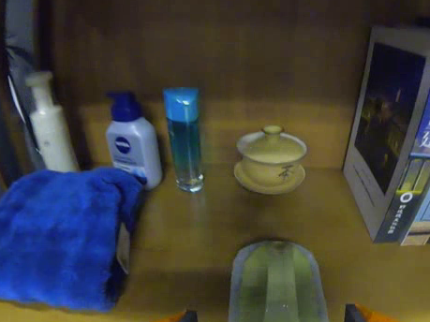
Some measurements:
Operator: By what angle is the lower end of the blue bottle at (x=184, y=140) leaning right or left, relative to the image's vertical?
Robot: right by 6°
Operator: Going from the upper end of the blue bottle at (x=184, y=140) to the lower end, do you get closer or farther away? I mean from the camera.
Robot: farther away
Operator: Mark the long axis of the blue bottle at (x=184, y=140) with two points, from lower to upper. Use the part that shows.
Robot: (x=191, y=193) and (x=180, y=88)
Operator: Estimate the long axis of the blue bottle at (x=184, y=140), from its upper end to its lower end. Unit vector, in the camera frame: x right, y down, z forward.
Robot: (0.05, 0.86, 0.51)
